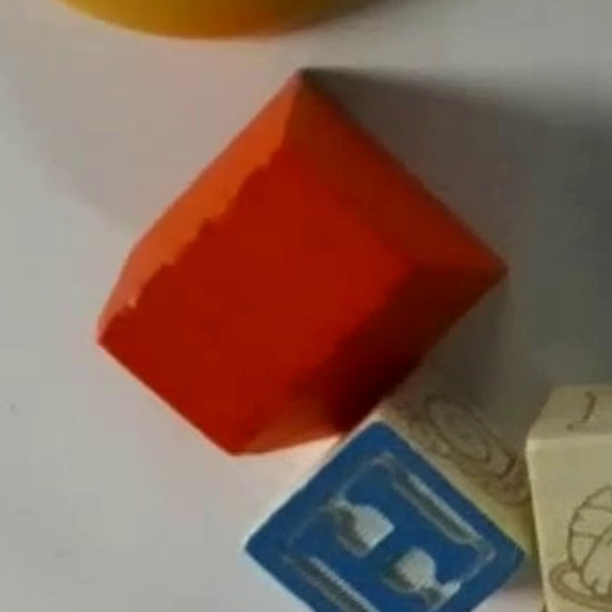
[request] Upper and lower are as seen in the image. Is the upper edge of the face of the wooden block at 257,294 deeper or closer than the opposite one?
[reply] Closer.
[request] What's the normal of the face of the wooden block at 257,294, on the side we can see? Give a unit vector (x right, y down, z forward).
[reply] (-0.28, 0.24, -0.93)
